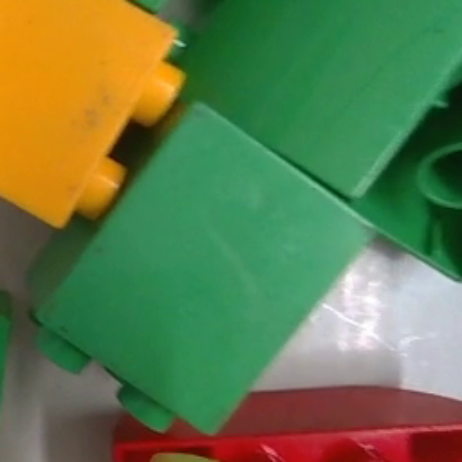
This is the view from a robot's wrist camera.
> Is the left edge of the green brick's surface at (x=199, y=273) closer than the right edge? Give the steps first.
Normal (right, down, forward): [0.31, 0.15, -0.94]
Result: yes
